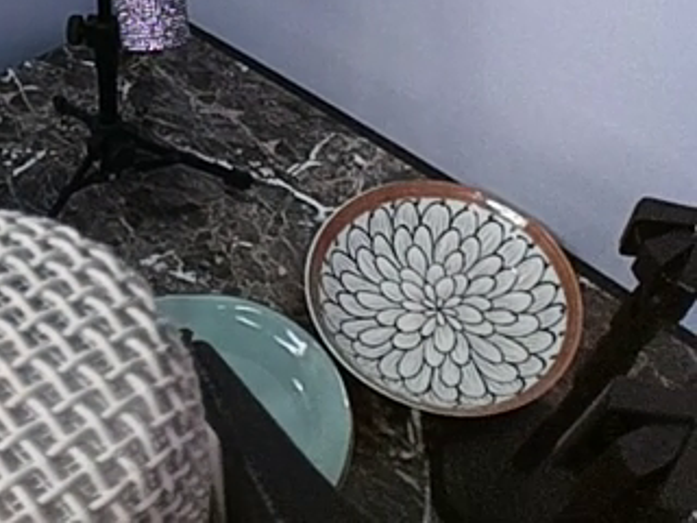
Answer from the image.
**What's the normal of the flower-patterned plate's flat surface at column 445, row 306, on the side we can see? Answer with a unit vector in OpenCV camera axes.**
x=0.19, y=-0.65, z=-0.74

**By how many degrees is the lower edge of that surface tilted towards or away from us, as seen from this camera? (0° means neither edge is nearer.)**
39 degrees towards

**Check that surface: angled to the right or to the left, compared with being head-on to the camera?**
right

